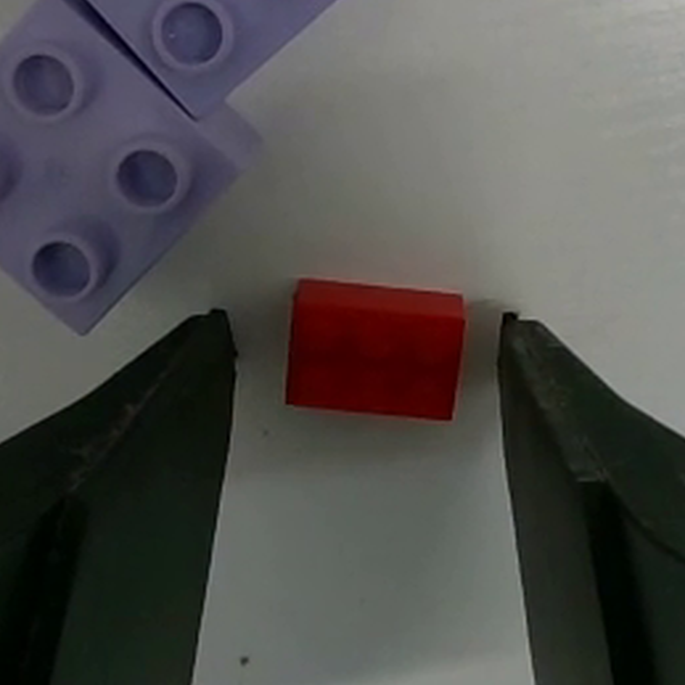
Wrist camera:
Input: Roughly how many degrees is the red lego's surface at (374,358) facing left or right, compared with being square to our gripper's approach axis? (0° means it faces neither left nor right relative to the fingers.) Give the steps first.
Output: Normal (right, down, forward): x=-0.04, y=0.32, z=-0.95
Fingers: x=0.03, y=-0.84, z=0.55
Result: 1 deg right
